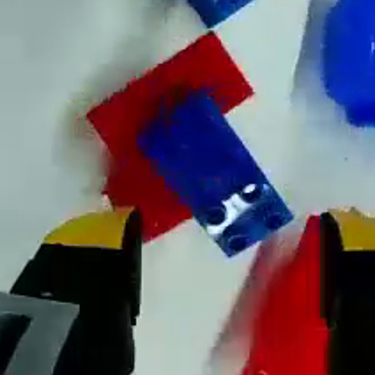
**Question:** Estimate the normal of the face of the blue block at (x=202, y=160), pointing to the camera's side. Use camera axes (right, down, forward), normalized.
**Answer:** x=-0.24, y=0.11, z=-0.96

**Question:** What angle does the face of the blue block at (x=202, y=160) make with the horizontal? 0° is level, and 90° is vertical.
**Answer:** 41°

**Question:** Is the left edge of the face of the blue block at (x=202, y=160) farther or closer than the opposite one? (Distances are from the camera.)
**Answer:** farther

